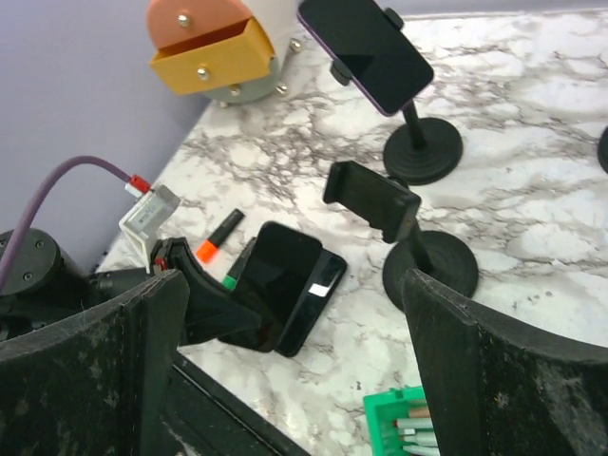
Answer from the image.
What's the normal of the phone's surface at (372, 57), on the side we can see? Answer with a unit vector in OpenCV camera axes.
[0.09, -0.03, -1.00]
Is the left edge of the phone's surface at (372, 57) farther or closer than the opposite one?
closer
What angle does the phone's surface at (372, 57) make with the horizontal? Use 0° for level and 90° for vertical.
41 degrees
